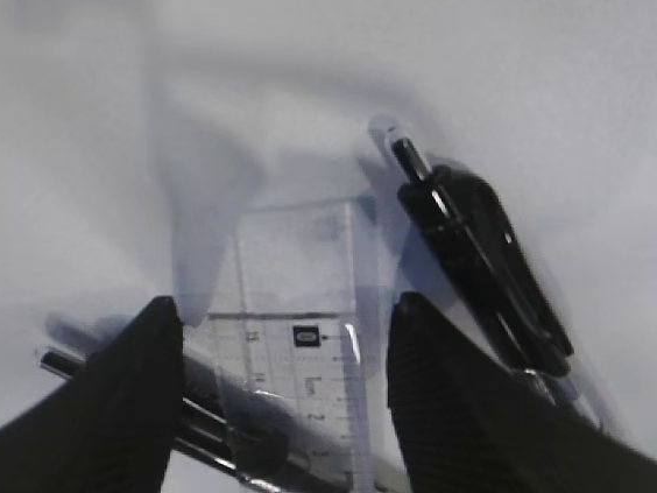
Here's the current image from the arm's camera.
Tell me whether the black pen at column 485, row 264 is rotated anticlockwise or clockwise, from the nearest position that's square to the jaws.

Anticlockwise.

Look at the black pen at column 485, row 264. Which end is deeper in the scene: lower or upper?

Lower.

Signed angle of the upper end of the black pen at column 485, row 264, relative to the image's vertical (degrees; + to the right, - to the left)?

-31

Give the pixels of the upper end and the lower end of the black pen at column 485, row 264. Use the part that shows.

column 399, row 122 and column 586, row 432

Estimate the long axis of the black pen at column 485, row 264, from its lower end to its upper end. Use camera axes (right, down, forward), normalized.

[-0.52, -0.79, -0.32]

